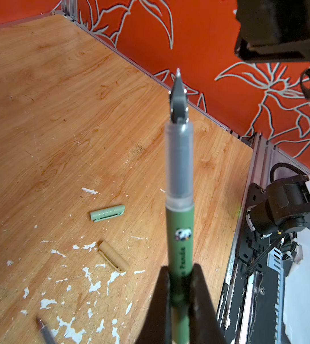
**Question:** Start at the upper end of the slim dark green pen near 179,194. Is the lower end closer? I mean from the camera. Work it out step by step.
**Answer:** Ends: lower 181,343; upper 178,69
Axis, upper to lower (right, down, forward): (0.04, 0.97, 0.26)
Result: No.

